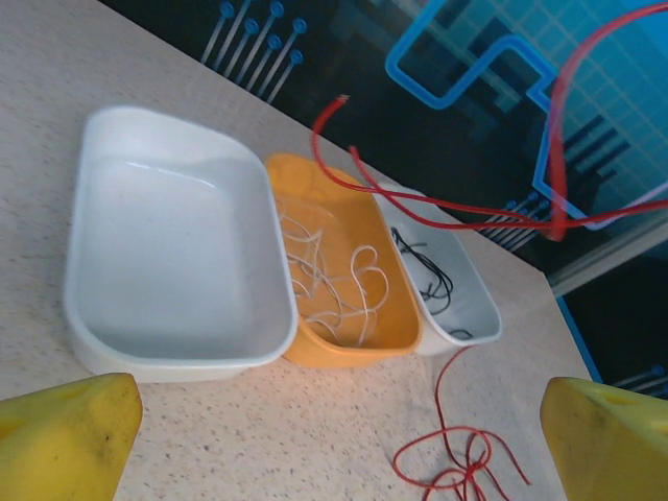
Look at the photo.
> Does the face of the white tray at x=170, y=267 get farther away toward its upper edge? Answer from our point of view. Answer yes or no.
Yes
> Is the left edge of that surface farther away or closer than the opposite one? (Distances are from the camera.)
Closer
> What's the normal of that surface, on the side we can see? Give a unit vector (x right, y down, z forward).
[0.57, -0.55, -0.62]
